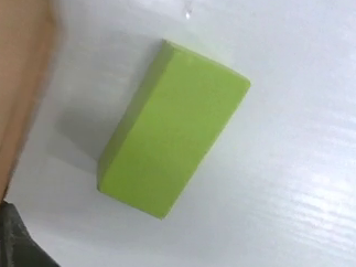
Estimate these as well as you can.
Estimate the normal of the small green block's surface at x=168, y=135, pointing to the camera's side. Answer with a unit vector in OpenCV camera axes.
(0.11, 0.31, -0.95)
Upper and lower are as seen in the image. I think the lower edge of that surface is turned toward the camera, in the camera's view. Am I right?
No.
